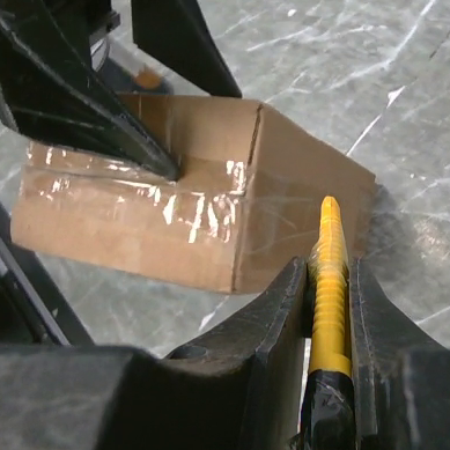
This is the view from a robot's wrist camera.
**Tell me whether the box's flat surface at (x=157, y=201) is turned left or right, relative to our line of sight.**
Left.

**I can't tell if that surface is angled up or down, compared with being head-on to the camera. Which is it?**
Up.

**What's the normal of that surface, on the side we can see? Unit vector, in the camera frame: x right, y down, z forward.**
[-0.50, -0.10, -0.86]

